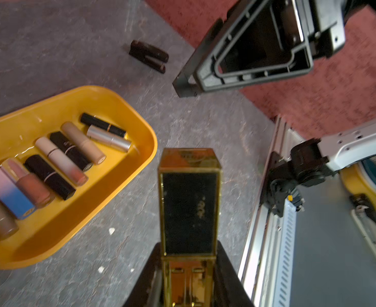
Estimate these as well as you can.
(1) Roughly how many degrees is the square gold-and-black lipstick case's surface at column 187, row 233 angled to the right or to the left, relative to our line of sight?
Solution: 2 deg right.
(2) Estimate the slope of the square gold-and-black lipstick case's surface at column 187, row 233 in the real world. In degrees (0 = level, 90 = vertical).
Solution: 51 deg.
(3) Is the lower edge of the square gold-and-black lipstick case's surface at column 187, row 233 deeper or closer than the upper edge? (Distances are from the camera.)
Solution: Deeper.
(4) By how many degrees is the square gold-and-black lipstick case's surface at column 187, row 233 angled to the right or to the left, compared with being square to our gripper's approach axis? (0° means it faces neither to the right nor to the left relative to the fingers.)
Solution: 1 deg right.
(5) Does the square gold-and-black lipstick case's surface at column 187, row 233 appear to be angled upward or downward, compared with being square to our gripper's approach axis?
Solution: Up.
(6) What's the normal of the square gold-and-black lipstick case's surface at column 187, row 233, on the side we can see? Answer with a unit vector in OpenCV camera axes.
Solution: x=0.02, y=0.27, z=-0.96
